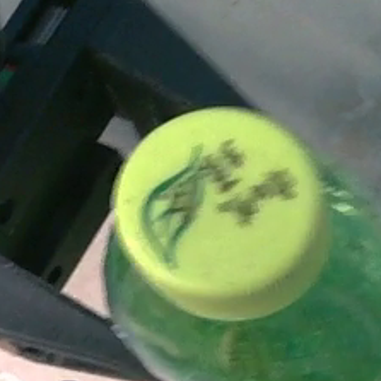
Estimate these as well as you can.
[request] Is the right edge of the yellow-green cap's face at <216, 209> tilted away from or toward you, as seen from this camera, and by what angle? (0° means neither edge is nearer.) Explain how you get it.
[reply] Normal (right, down, forward): x=-0.16, y=-0.28, z=-0.95
Result: toward by 7°
